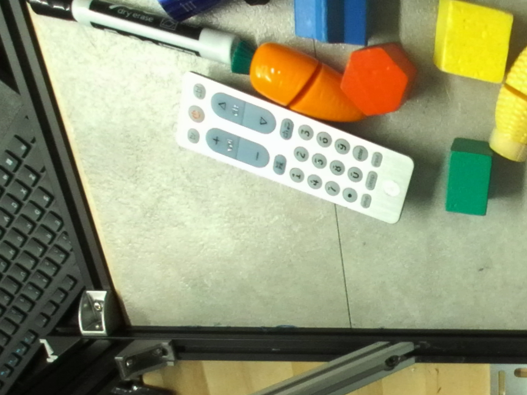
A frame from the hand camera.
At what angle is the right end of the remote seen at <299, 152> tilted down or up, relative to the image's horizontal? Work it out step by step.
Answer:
Ends: right <407, 196>; left <175, 103>
Result: 22° down
